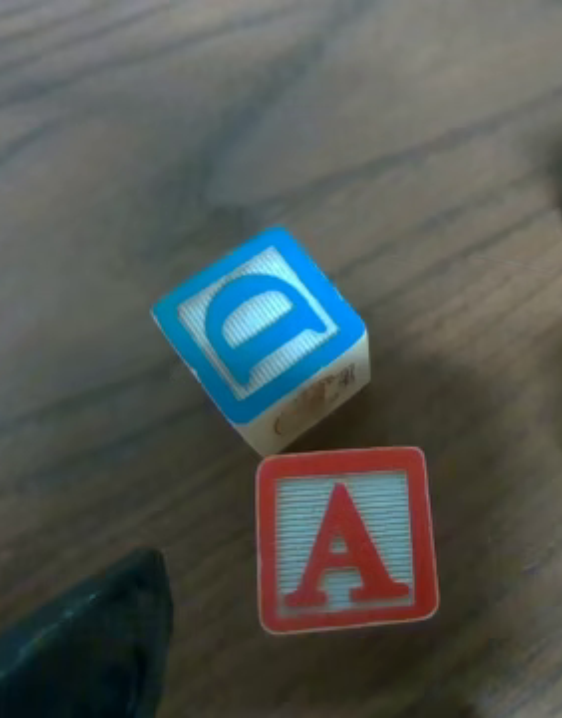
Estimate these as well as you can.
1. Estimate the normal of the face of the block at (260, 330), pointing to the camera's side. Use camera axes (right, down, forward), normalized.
(-0.15, -0.32, -0.93)
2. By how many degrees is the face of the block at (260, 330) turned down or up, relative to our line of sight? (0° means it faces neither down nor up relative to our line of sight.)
up by 22°
